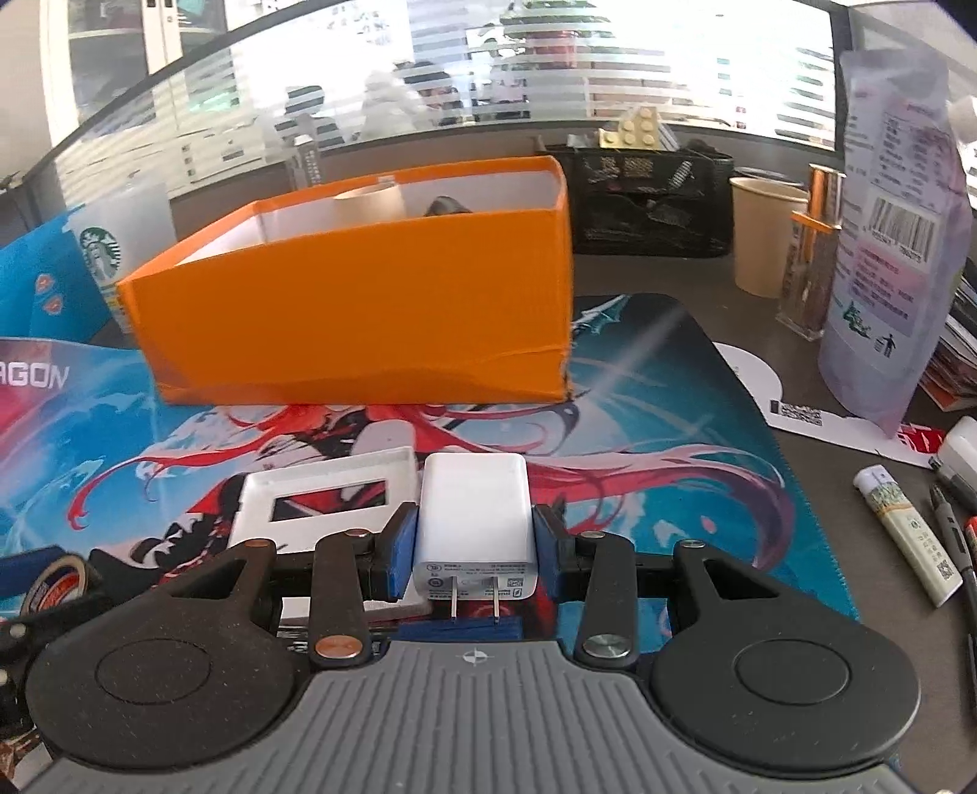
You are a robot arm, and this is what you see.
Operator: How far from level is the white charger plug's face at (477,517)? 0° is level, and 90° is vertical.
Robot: 5 degrees
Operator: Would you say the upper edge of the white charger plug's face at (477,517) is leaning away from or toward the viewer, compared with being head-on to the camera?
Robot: away from the viewer
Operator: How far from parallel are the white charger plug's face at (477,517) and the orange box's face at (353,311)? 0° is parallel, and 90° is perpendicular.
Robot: 87 degrees
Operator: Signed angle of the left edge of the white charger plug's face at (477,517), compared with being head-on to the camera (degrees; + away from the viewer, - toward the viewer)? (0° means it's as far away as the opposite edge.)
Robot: 2
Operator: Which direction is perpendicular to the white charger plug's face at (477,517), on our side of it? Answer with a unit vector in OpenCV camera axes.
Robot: x=-0.02, y=-0.77, z=-0.64
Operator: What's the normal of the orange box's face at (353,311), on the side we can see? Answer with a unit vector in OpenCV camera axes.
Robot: x=-0.11, y=0.59, z=-0.80
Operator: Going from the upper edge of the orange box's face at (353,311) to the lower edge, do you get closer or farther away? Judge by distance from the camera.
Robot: farther away
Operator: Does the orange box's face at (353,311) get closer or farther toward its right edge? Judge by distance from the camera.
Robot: closer
